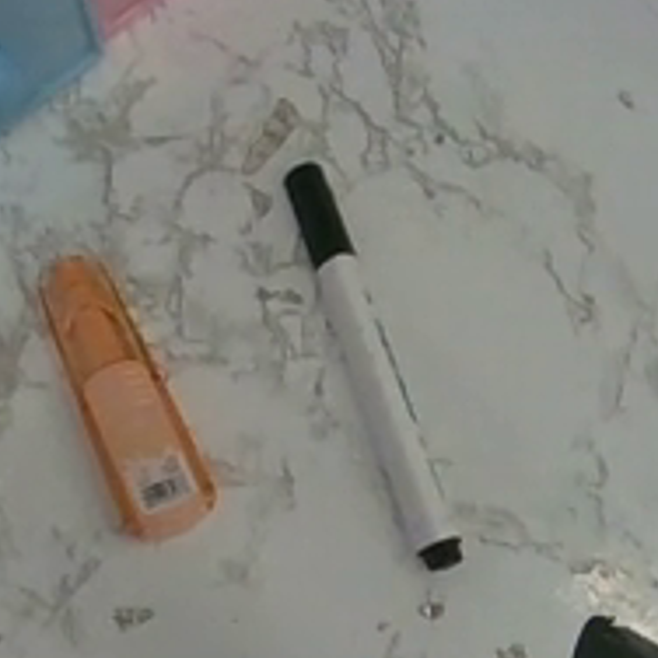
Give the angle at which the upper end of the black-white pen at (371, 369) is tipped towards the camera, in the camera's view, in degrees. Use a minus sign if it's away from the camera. -15
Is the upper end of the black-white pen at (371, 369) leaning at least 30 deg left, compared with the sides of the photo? no
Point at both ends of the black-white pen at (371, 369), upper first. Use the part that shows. (300, 165) and (441, 570)
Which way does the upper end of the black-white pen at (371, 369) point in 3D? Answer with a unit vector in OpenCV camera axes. [-0.32, -0.90, 0.29]
